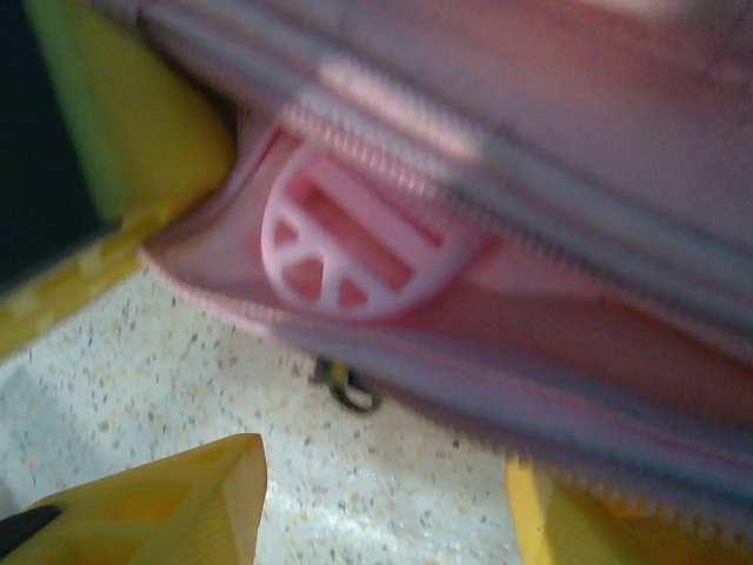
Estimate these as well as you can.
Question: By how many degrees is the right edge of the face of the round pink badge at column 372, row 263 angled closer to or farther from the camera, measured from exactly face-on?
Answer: closer by 16°

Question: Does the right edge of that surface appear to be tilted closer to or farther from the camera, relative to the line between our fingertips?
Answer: closer

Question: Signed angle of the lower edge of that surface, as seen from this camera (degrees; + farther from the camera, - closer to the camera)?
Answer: 0

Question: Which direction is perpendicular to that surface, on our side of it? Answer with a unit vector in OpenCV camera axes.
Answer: (-0.27, 0.04, -0.96)

